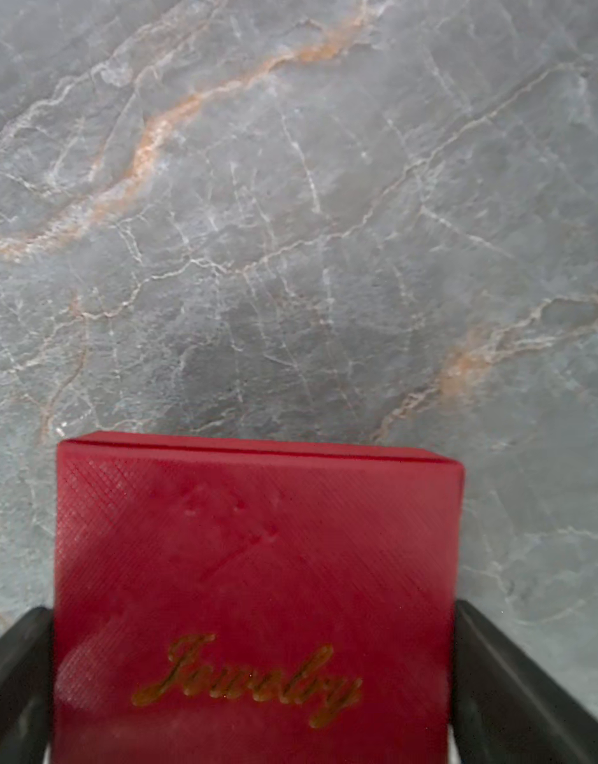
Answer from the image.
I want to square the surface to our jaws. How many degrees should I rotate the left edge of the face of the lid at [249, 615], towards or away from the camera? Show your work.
Normal (right, down, forward): (0.10, 0.00, -1.00)
Line between the fingertips: (0.99, 0.01, 0.11)
Result: turn it towards the camera by 1 degree
